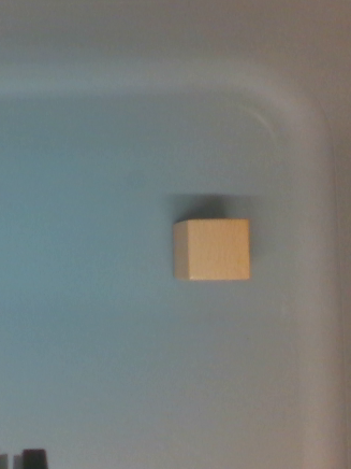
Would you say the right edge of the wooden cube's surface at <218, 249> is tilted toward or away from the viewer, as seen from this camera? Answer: Away from the viewer
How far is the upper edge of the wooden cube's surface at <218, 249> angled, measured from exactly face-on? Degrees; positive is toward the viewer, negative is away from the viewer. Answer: -1
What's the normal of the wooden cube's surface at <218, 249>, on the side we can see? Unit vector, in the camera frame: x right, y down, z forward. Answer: (0.24, -0.03, -0.97)
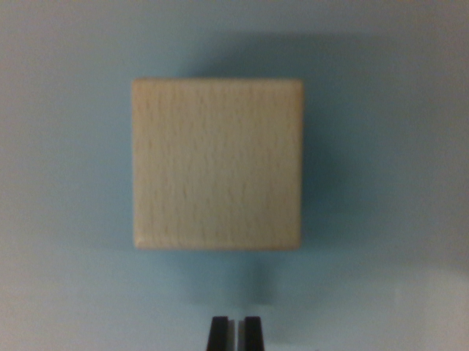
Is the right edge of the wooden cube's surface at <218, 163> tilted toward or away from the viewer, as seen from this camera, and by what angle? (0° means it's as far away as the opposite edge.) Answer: 3° toward the viewer
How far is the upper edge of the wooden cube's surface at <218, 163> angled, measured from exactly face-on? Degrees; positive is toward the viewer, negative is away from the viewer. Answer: 4
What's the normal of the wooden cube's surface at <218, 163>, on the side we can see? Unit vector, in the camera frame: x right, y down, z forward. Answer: (-0.01, 0.09, -1.00)
